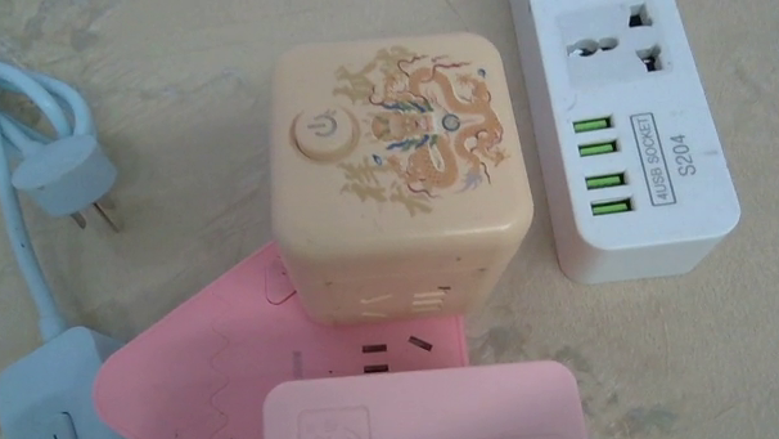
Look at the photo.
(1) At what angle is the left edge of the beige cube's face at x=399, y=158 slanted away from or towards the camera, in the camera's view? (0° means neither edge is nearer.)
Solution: Towards the camera by 3 degrees.
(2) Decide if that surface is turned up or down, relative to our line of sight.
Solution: Up.
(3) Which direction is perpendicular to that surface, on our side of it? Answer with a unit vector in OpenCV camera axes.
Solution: x=0.03, y=-0.45, z=-0.89
